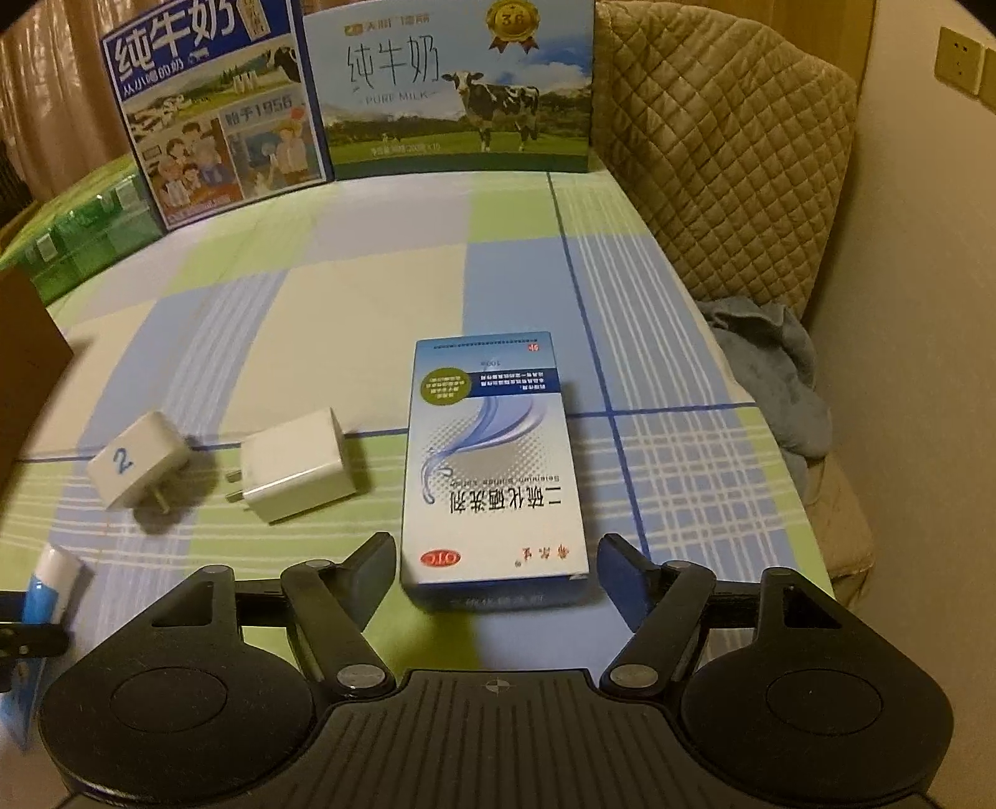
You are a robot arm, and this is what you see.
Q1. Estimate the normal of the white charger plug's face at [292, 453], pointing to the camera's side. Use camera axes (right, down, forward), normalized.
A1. x=-0.03, y=-0.63, z=-0.77

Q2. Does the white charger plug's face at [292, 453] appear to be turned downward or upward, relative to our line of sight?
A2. up

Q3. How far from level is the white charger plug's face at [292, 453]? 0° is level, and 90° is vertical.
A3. 0°

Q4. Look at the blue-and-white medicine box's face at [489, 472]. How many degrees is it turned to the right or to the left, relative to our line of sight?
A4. left by 4°

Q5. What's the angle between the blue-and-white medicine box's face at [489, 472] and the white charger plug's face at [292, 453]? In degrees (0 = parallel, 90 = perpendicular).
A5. 1°

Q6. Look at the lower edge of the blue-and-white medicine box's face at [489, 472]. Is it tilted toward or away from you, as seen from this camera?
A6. toward

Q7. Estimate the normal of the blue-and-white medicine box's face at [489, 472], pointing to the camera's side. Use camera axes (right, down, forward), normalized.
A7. x=-0.05, y=-0.63, z=-0.78

